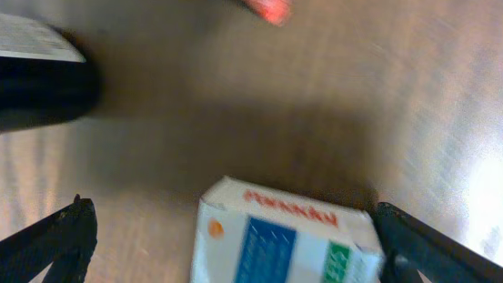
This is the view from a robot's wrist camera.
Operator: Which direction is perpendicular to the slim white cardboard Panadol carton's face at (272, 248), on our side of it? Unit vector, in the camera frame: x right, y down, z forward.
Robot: (-0.26, 0.10, -0.96)
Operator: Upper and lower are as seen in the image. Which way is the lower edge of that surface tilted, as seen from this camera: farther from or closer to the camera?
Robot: farther
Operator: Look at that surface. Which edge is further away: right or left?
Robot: left
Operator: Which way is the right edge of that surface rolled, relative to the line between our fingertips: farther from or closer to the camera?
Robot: closer
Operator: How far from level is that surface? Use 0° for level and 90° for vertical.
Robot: 5°
